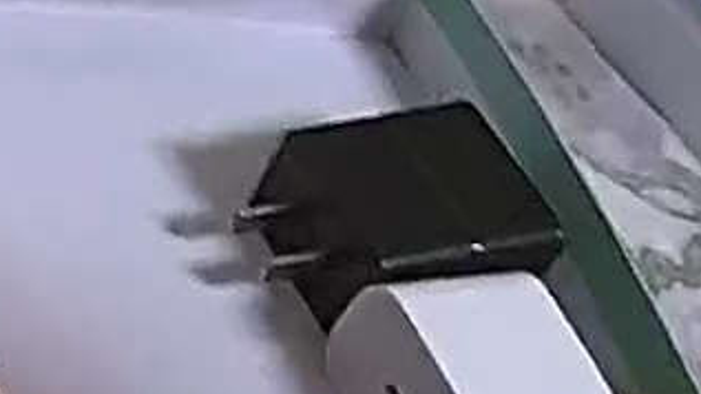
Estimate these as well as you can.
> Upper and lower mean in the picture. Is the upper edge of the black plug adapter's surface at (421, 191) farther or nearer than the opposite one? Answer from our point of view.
Farther.
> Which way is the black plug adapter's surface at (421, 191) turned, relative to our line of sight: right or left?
Right.
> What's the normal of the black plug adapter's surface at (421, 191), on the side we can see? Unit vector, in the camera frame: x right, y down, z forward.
[0.35, -0.65, -0.68]
